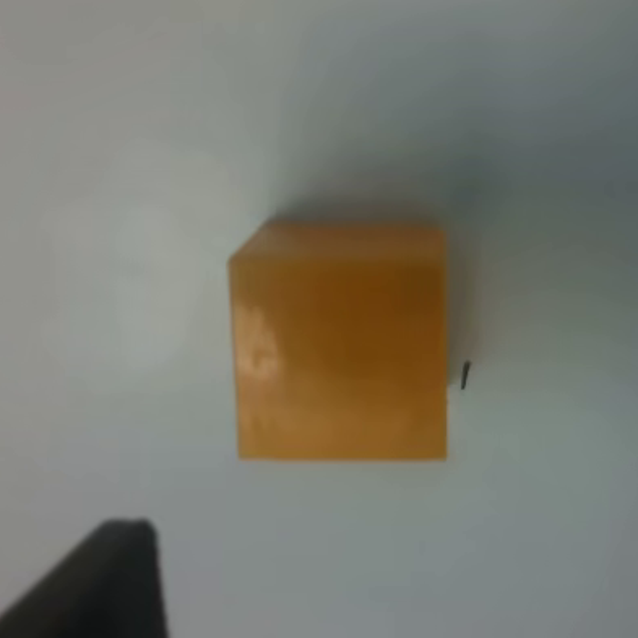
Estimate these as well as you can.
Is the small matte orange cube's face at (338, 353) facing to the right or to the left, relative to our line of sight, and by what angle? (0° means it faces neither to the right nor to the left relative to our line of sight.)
Left by 4°.

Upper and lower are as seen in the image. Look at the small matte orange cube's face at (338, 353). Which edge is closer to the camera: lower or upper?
Upper.

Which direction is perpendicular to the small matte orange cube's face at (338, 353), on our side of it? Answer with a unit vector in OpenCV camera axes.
(-0.09, 0.23, -0.97)

